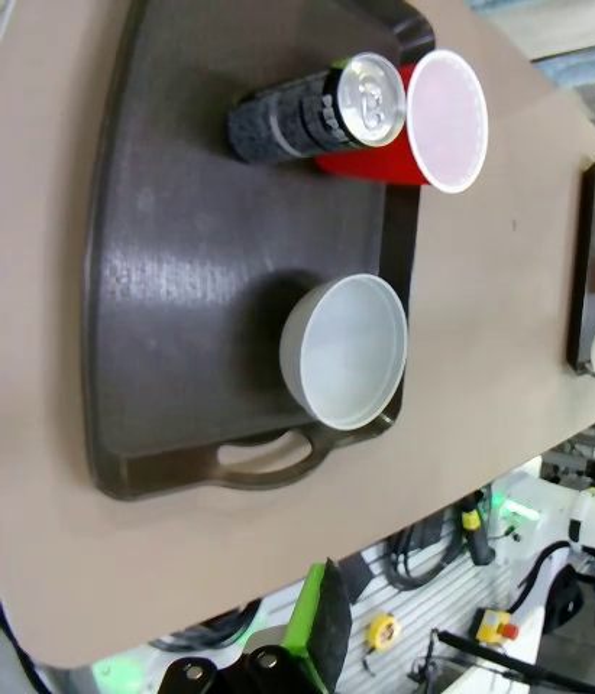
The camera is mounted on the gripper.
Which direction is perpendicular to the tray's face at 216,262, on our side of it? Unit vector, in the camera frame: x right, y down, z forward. x=0.66, y=0.13, z=-0.74
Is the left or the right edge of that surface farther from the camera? the right edge
